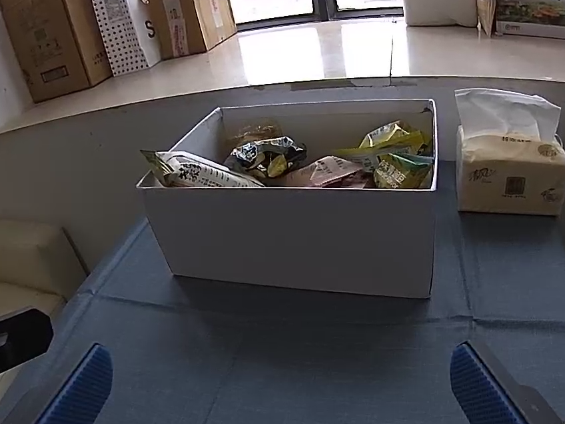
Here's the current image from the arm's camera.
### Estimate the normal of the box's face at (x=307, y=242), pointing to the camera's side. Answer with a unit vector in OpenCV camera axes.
[-0.29, 0.58, -0.76]

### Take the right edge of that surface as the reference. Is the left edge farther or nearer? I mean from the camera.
Farther

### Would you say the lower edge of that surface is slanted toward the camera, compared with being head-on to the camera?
No

